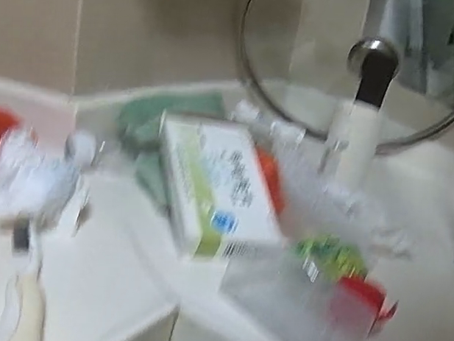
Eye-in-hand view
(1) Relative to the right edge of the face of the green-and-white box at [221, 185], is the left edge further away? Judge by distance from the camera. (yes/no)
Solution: no
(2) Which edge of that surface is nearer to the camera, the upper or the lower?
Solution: the lower edge
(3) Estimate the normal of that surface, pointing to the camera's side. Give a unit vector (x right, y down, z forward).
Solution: (0.33, -0.67, -0.66)
